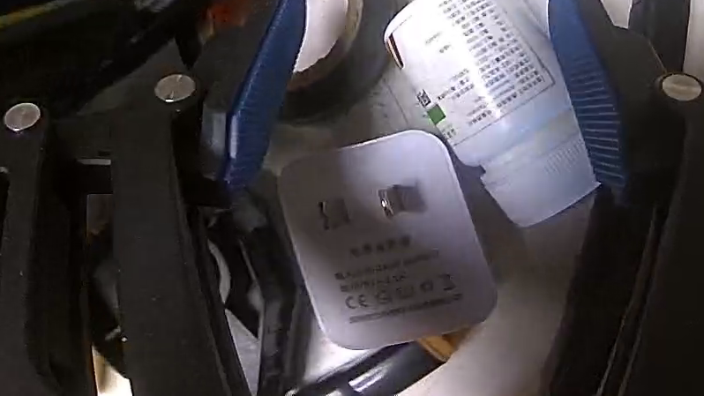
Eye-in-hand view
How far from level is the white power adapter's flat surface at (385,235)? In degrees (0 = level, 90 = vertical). 2 degrees
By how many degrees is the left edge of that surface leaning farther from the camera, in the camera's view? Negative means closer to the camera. 7
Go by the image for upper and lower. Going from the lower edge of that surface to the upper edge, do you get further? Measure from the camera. No
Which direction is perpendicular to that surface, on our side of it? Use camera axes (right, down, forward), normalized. [-0.19, 0.08, -0.98]
